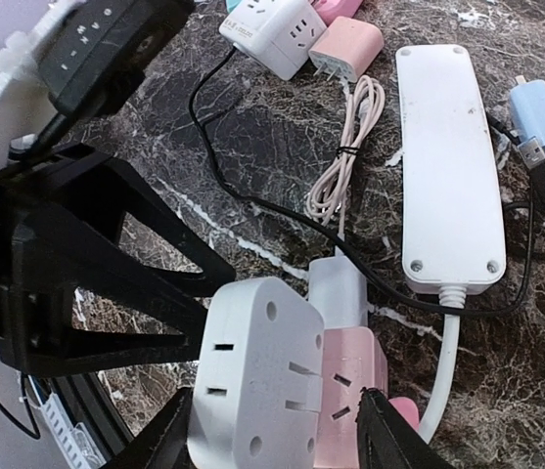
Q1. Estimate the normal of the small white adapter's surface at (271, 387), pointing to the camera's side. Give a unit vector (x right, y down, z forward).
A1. (0.82, -0.22, -0.53)

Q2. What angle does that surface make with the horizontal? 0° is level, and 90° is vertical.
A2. 78°

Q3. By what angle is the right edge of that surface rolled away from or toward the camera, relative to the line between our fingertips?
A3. away by 57°

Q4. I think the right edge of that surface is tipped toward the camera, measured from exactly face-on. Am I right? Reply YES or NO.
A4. NO

